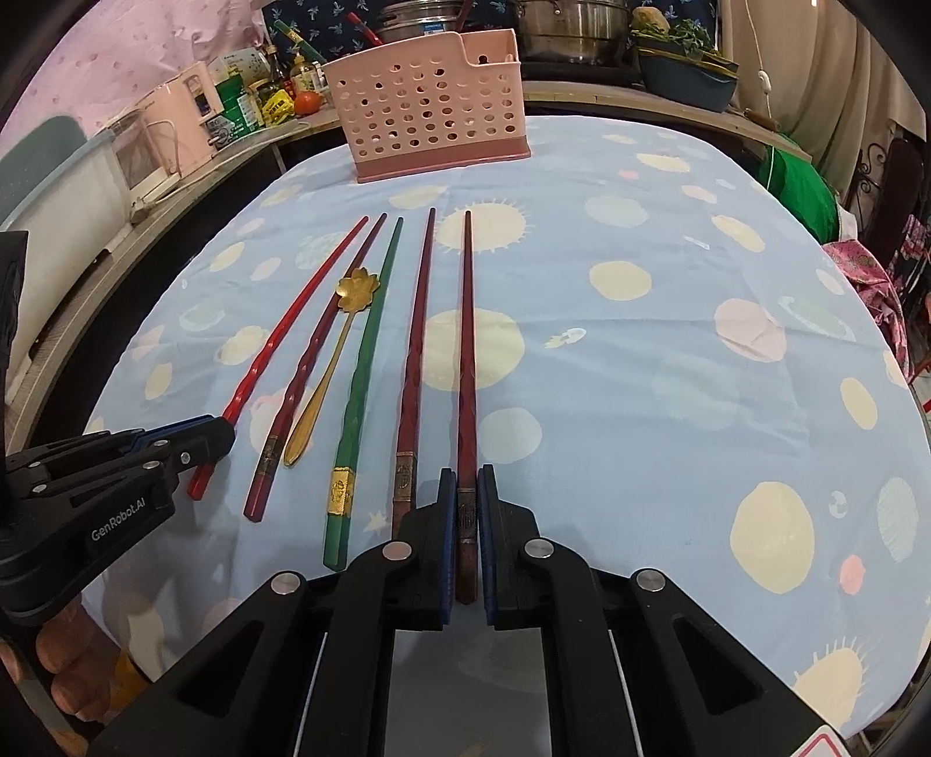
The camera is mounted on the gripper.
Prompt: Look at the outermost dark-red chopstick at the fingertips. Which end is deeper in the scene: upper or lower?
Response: the upper end

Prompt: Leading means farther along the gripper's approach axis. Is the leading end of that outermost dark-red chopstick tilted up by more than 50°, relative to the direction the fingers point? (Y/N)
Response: N

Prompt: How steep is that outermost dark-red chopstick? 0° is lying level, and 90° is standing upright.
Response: 0°

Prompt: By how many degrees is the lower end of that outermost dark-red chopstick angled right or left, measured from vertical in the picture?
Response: 0°

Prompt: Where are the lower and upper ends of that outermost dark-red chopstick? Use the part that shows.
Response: (467, 604) and (468, 211)

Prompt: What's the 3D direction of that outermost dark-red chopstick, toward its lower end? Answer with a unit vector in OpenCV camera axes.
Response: x=-0.01, y=0.80, z=-0.60

